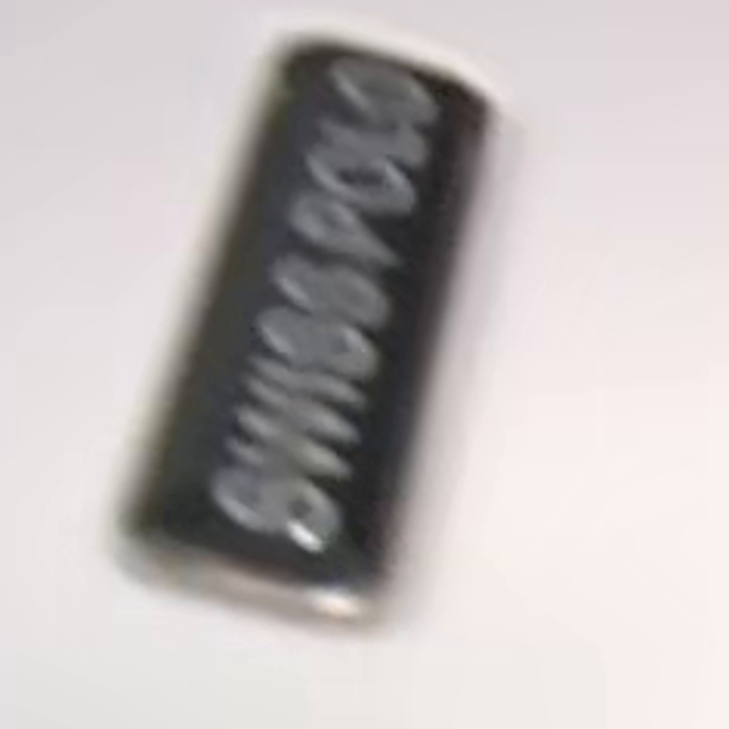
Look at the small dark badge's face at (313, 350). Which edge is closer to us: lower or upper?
lower
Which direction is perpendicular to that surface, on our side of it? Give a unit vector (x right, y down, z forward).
(0.05, -0.83, -0.56)
